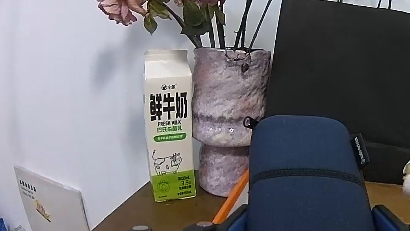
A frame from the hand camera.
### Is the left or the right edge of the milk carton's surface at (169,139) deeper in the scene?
Right

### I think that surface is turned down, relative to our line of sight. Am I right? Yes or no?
Yes

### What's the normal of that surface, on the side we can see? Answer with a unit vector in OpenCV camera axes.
(0.24, 0.21, -0.95)

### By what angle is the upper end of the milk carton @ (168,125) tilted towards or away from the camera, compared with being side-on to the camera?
14° towards

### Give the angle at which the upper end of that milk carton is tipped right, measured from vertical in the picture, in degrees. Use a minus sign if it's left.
-2

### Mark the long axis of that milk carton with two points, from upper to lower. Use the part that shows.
(169,49) and (175,199)

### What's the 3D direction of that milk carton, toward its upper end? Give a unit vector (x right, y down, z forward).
(-0.01, -0.98, -0.20)

